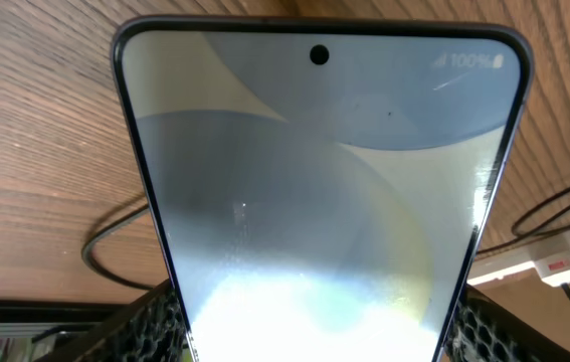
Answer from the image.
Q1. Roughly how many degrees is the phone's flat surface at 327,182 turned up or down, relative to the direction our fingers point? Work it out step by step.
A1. Normal (right, down, forward): [-0.13, 0.48, -0.87]
Fingers: [0.11, -0.44, 0.89]
Result: 3 deg down

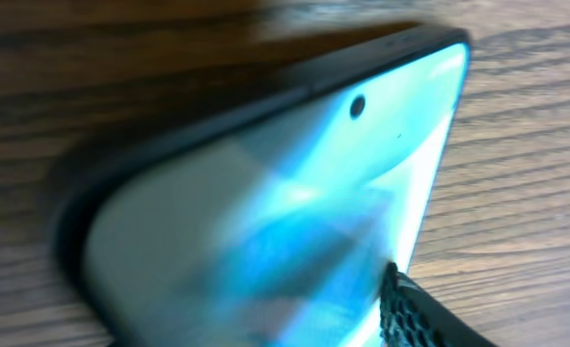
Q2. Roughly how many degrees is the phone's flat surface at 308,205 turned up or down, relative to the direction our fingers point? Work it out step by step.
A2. Normal (right, down, forward): [0.26, 0.48, -0.83]
Fingers: [0.07, -0.44, 0.90]
Result: 5 deg down

